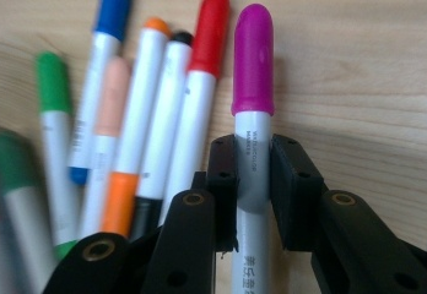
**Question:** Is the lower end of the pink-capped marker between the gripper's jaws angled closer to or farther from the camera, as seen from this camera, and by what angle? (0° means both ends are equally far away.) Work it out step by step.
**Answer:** Ends: lower column 252, row 293; upper column 253, row 4
Axis, upper to lower (right, down, forward): x=-0.02, y=0.99, z=-0.13
Result: Closer to the camera by 10 degrees.

